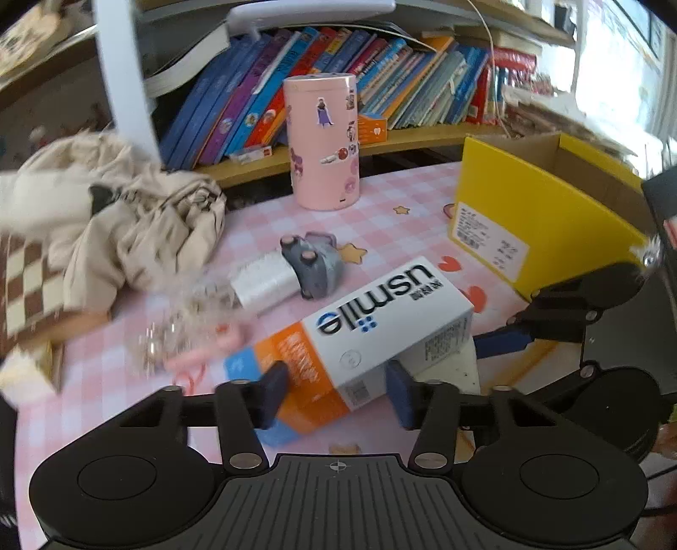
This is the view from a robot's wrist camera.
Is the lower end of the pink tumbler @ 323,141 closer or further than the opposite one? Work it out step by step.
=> Ends: lower 326,210; upper 320,73
Axis, upper to lower (right, down, forward): (0.02, 0.76, 0.65)
Result: Further.
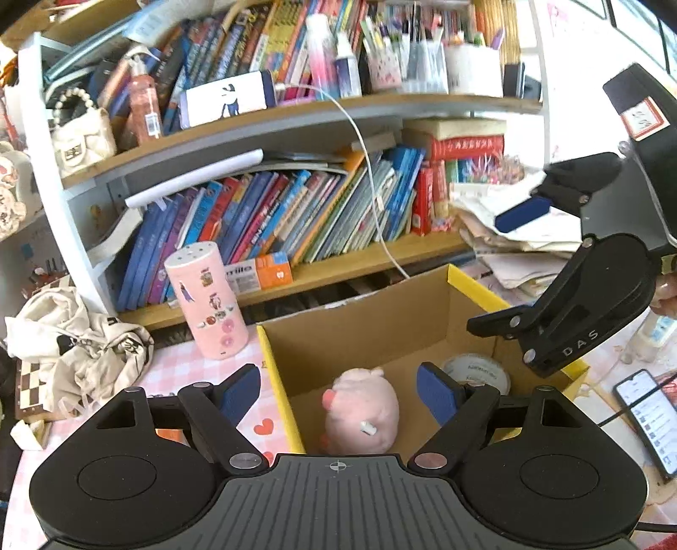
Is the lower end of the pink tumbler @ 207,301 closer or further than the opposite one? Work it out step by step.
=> Ends: lower 228,357; upper 188,245
Axis, upper to lower (right, down, forward): (0.13, 0.89, 0.43)
Result: Further.
